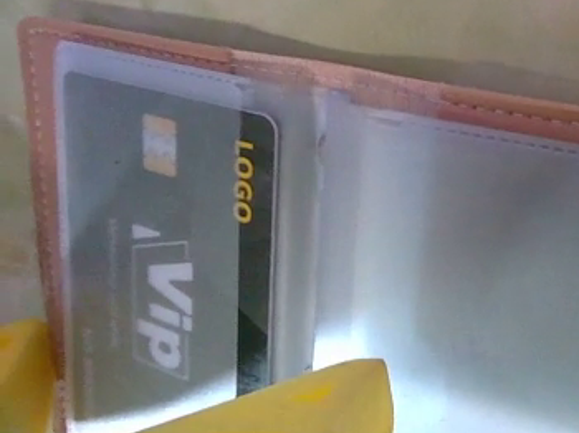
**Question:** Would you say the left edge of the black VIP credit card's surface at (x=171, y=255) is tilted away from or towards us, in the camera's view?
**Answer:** away from us

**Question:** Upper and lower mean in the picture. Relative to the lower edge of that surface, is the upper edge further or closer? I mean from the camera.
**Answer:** closer

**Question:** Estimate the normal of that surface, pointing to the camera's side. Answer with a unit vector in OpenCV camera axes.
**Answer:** [-0.67, 0.25, -0.70]

